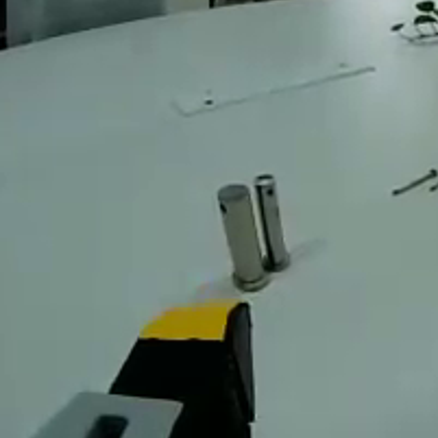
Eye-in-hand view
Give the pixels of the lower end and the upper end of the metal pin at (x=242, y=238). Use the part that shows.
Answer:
(x=253, y=291) and (x=234, y=185)
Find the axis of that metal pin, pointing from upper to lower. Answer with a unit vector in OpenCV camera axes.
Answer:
(0.14, 0.82, 0.55)
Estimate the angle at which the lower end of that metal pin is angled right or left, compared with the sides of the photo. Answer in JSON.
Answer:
{"direction": "right", "degrees": 10}
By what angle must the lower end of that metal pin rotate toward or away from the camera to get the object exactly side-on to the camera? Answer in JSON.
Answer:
{"turn": "toward", "degrees": 37}
